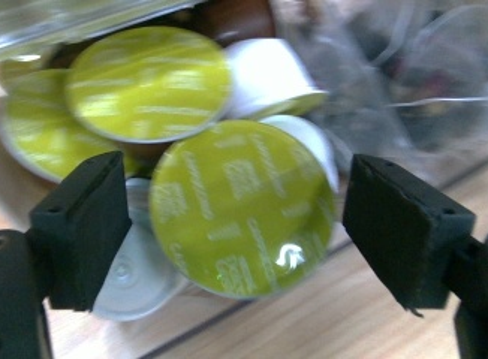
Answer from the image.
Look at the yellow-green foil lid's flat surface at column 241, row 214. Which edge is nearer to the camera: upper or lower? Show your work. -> Normal (right, down, forward): [0.15, -0.30, -0.94]
Result: The lower edge.
